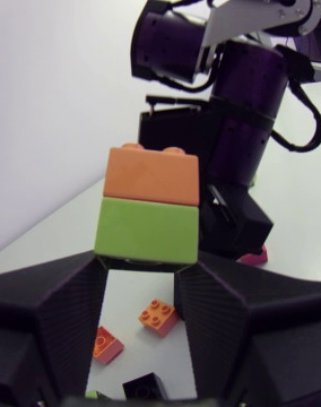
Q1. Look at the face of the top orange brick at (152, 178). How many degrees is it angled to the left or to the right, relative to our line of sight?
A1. Right by 5°

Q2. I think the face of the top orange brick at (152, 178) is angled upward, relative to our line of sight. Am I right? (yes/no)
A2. Yes

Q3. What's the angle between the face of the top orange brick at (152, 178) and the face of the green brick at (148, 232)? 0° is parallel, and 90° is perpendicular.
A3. 2°

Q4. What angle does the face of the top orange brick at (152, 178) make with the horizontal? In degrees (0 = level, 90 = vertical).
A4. 52°

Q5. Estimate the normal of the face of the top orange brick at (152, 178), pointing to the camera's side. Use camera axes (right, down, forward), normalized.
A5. (0.12, -0.24, -0.96)

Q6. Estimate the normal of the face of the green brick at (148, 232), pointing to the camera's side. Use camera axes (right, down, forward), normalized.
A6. (0.09, -0.28, -0.96)

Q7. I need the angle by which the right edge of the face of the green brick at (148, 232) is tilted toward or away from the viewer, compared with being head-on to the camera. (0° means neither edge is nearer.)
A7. Away by 3°

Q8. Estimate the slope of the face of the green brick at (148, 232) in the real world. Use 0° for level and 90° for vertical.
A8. 49°

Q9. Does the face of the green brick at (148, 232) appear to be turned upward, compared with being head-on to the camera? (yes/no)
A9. Yes

